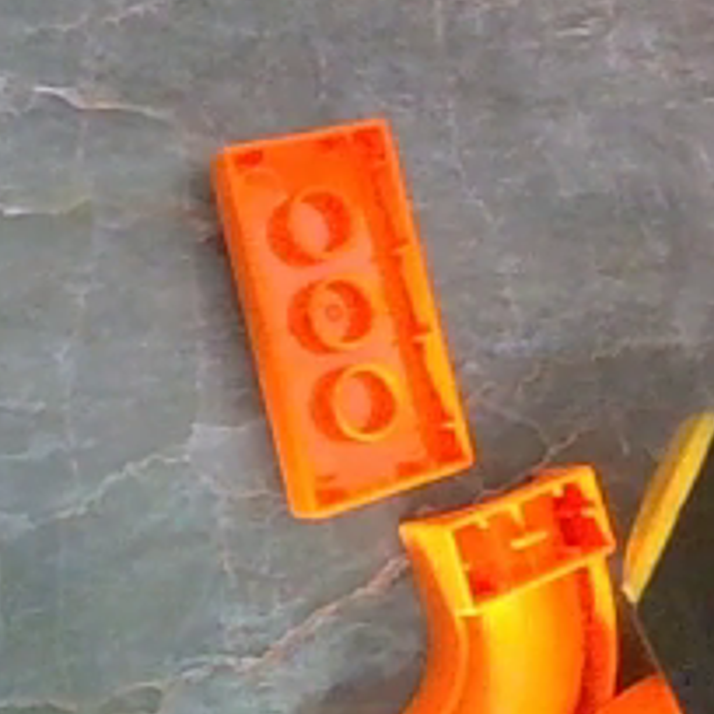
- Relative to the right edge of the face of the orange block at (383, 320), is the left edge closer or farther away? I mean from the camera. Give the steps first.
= Normal (right, down, forward): [0.26, -0.08, -0.96]
Result: closer
